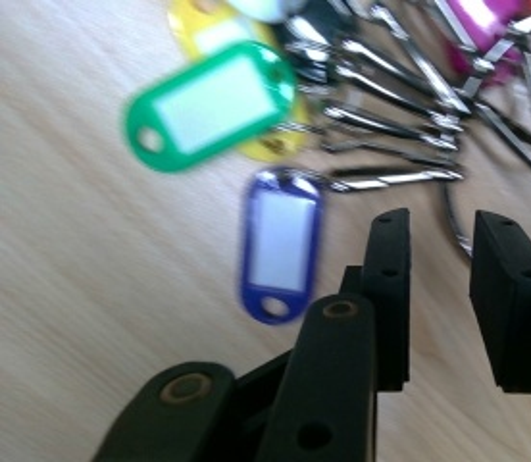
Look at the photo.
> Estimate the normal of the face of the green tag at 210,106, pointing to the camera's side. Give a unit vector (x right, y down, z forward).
[-0.24, 0.27, -0.93]
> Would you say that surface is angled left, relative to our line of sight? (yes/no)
yes
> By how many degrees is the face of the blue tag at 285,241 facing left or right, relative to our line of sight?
9° left
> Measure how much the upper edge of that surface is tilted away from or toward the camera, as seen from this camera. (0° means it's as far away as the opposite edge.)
20° toward
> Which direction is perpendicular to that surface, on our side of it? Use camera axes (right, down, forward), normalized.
[-0.19, 0.31, -0.93]
